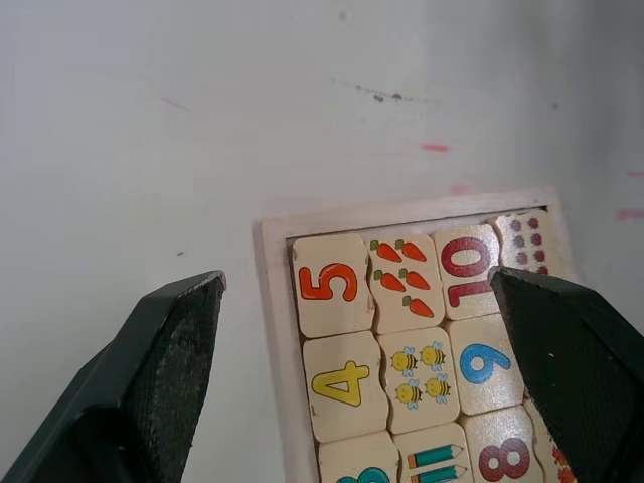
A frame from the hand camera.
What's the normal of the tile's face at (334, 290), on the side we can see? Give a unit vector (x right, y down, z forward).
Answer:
x=0.08, y=-0.17, z=-0.98
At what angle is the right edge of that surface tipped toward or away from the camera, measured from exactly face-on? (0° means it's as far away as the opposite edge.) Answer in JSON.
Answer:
{"direction": "away", "degrees": 6}
